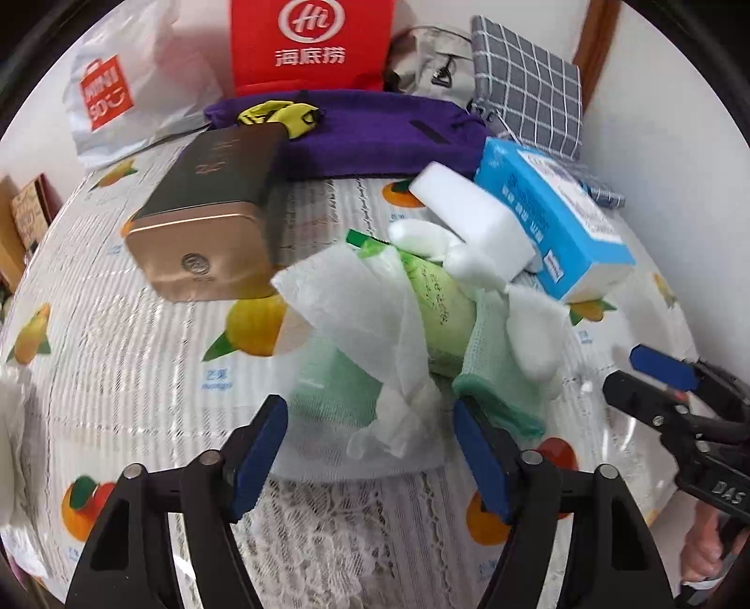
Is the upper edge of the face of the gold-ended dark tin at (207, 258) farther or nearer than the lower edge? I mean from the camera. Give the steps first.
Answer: Normal (right, down, forward): (0.13, 0.81, -0.57)
Result: Nearer
